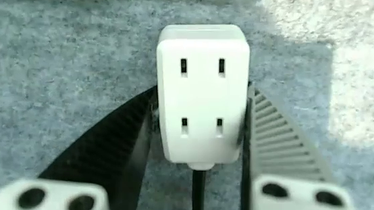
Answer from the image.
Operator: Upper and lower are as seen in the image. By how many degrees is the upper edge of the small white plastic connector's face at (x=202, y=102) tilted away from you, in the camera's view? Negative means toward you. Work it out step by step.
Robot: Normal (right, down, forward): x=0.00, y=0.54, z=-0.84
Result: -32
